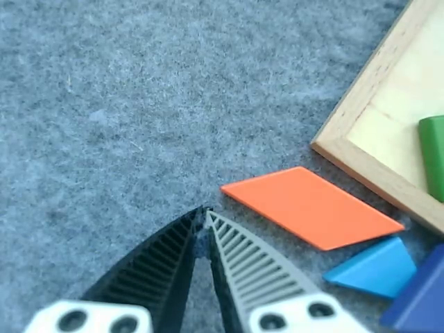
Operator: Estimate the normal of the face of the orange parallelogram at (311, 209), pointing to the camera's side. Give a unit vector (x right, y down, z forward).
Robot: x=0.01, y=-0.09, z=-1.00
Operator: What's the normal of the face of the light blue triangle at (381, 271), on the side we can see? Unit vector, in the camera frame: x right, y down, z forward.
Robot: x=0.03, y=-0.17, z=-0.98
